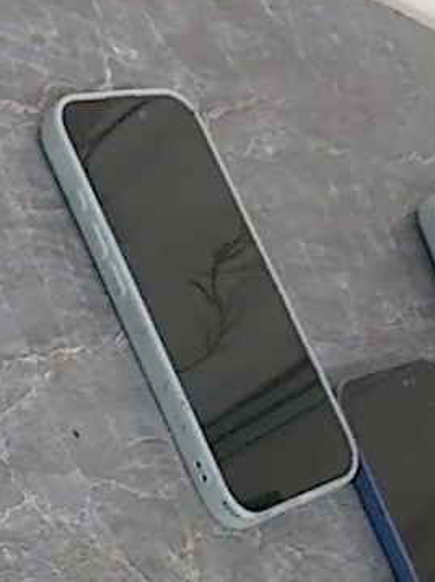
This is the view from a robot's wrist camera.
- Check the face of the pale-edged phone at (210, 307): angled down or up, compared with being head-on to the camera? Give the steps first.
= Normal (right, down, forward): (0.66, -0.48, -0.58)
Result: up
